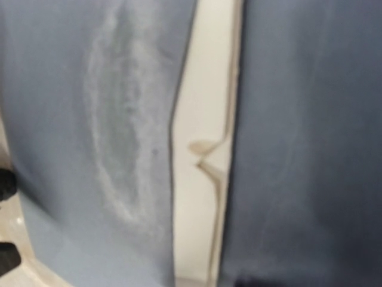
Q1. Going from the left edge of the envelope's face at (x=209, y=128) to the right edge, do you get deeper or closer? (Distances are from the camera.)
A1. Closer.

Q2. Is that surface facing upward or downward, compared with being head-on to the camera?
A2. Down.

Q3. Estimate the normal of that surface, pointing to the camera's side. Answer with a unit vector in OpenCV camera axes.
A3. x=-0.42, y=0.38, z=-0.82

